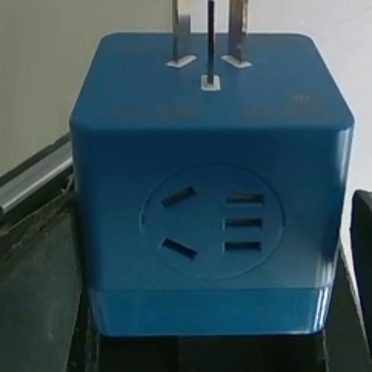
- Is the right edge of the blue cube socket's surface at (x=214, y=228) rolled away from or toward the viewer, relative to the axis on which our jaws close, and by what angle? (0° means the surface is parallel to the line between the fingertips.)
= Away by 2°
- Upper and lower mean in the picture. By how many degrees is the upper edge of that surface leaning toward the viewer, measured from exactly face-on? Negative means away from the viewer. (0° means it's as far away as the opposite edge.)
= 39
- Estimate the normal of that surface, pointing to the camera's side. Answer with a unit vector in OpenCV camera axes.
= [-0.01, 0.58, -0.82]
